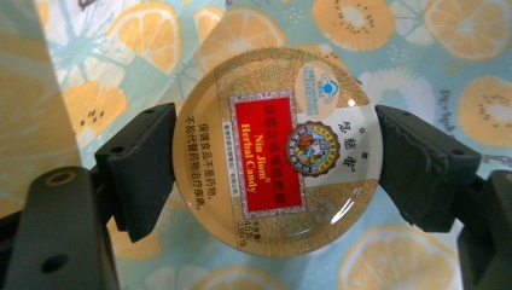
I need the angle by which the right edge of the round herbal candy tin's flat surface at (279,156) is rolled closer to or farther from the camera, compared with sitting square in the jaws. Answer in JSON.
{"direction": "none", "degrees": 0}
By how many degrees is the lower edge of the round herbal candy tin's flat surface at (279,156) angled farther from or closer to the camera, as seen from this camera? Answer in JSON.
{"direction": "farther", "degrees": 2}
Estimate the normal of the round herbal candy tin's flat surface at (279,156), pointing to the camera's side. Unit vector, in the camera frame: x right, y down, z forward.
[0.01, 0.00, -1.00]
